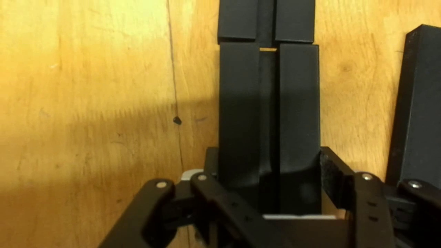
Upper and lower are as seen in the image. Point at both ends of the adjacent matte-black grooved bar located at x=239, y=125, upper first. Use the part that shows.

x=237, y=41 and x=241, y=208

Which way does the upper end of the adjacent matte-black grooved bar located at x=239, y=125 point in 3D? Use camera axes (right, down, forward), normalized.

x=-0.02, y=-1.00, z=0.08

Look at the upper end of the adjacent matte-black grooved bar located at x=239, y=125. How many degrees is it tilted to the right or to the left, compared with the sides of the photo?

left by 1 deg

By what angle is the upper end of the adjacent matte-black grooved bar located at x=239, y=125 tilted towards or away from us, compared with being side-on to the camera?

away by 5 deg

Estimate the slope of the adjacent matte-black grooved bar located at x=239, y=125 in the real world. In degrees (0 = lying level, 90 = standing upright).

0 deg

